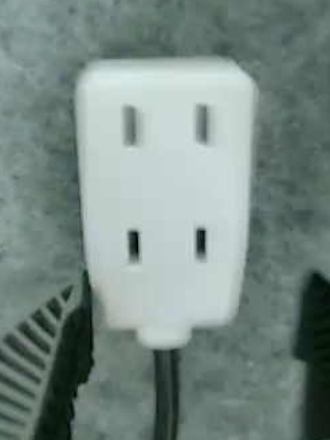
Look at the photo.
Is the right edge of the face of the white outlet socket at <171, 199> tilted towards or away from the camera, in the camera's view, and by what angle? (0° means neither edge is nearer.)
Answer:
Away by 2°.
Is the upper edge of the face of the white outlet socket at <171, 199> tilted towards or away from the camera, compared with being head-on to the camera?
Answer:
Towards.
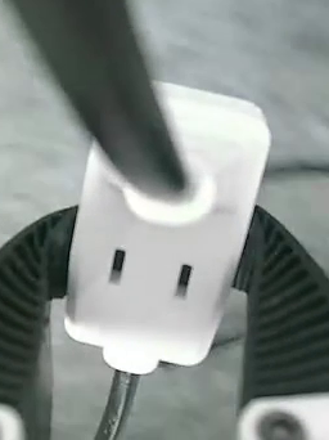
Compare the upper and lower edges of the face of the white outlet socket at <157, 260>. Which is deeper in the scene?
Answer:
Lower.
